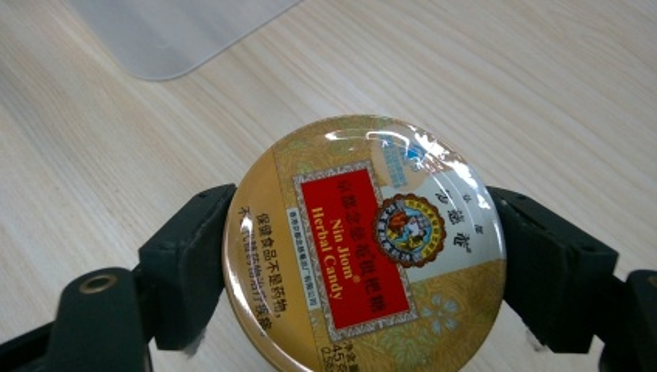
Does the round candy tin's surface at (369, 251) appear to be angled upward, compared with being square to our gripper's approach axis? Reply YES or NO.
YES

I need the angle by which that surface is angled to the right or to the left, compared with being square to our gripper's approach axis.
2 degrees to the right

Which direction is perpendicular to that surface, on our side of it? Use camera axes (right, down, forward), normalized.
[0.04, -0.28, -0.96]

